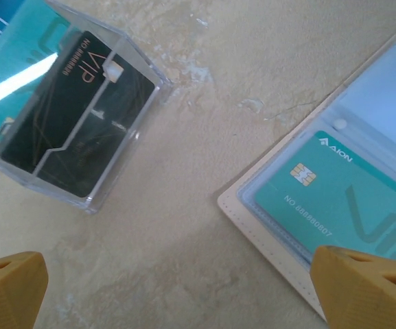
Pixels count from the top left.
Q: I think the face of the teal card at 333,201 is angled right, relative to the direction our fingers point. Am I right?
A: no
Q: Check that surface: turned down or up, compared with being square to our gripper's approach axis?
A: up
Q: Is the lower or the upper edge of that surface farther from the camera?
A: the upper edge
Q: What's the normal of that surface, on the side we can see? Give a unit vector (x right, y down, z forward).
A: x=-0.20, y=-0.27, z=-0.94
